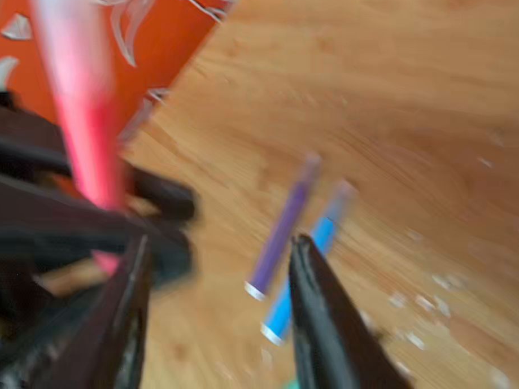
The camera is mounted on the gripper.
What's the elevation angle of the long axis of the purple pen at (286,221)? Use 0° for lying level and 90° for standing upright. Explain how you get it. Ends: upper (318,154); lower (252,295)
Axis, lower to upper (right, down, forward): (0.50, -0.85, 0.16)
Up: (-0.56, -0.45, -0.70)
Result: 1°
